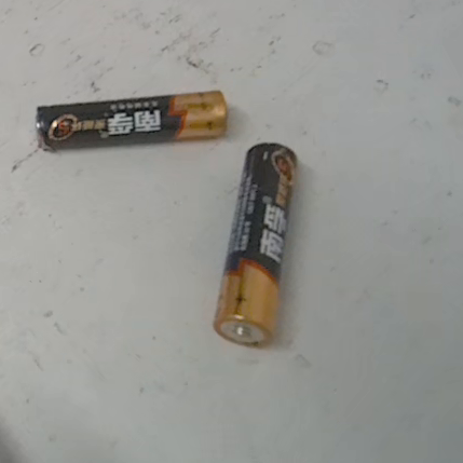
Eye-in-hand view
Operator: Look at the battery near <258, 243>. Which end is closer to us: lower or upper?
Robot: Lower.
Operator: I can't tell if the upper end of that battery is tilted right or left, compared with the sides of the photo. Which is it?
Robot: Right.
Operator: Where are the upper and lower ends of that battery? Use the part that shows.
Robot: <272, 143> and <243, 344>
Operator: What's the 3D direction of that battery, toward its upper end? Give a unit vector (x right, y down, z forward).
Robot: [0.15, -0.83, 0.54]
